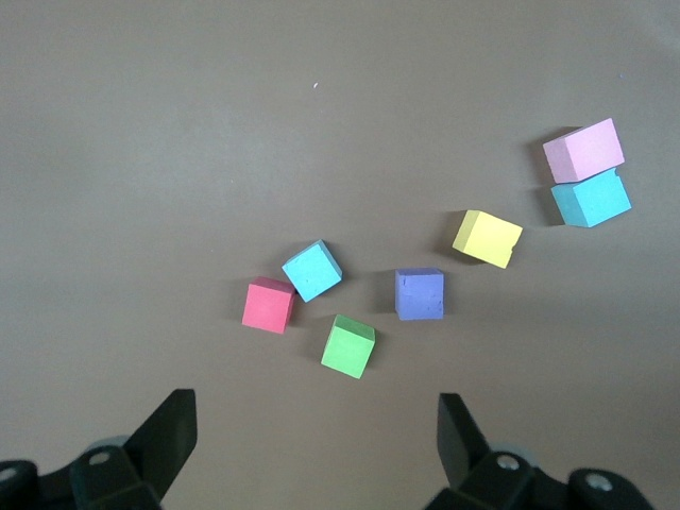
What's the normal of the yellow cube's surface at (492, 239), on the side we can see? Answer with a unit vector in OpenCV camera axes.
(-0.04, 0.13, -0.99)
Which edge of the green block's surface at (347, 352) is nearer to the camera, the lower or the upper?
upper
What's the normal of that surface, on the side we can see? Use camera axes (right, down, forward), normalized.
(-0.04, 0.13, -0.99)
